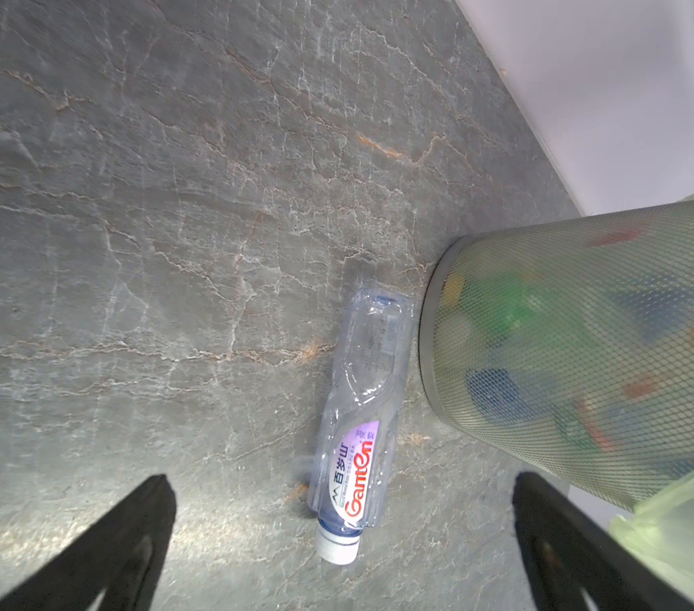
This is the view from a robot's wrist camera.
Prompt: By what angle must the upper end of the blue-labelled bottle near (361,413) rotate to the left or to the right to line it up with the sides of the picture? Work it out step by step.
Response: Ends: upper (383,289); lower (334,563)
Result: turn it 10° left

